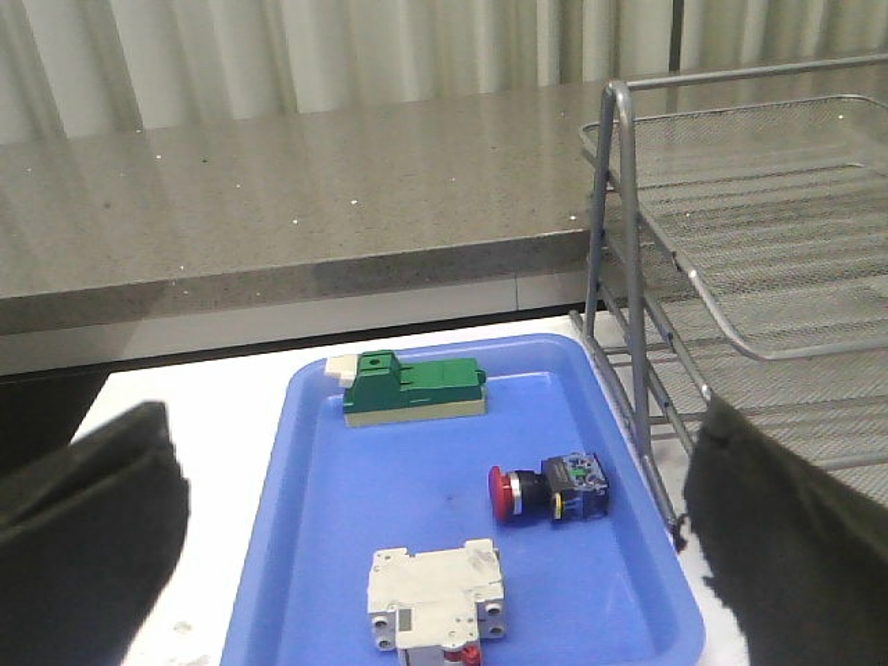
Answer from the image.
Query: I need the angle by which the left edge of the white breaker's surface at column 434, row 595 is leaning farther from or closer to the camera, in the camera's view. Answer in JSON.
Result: {"direction": "farther", "degrees": 5}
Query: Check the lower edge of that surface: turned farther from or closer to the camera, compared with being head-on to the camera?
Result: closer
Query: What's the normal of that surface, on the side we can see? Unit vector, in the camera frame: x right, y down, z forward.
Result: (-0.07, -0.84, -0.54)
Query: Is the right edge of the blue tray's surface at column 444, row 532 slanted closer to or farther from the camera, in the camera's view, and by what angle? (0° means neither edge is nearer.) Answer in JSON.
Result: {"direction": "closer", "degrees": 7}
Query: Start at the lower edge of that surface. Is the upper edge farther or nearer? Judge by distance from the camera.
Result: farther
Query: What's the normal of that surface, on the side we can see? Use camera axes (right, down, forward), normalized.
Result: (-0.09, -0.85, -0.53)
